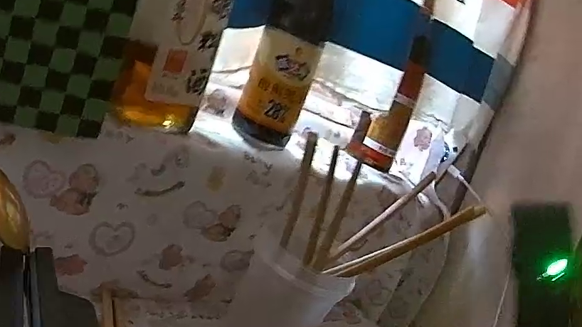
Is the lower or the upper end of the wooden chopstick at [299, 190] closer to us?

upper

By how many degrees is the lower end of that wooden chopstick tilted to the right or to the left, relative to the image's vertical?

left by 15°

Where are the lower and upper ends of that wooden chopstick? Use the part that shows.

[283, 248] and [313, 132]

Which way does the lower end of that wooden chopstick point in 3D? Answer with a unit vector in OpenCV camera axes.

[-0.15, 0.70, 0.69]

